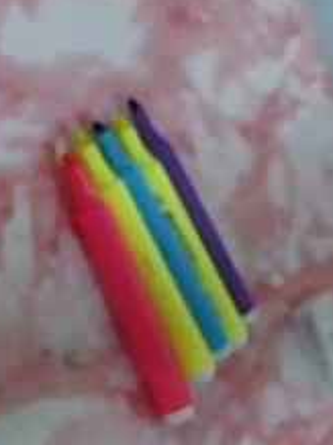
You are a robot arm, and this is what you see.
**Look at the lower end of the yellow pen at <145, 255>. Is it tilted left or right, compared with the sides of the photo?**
right

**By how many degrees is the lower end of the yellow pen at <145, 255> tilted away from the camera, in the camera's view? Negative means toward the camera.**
8

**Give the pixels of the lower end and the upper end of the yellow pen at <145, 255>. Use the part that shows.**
<208, 379> and <83, 132>

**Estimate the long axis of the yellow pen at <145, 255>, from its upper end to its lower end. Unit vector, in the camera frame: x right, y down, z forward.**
x=0.44, y=0.89, z=0.12

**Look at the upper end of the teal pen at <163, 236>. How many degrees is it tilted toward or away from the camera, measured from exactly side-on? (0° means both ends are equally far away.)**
10° toward

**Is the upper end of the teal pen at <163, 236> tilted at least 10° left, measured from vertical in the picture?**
yes

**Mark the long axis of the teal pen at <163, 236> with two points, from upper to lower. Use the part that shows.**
<100, 121> and <227, 351>

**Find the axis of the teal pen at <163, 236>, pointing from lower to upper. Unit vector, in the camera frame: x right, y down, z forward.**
x=-0.47, y=-0.87, z=-0.15

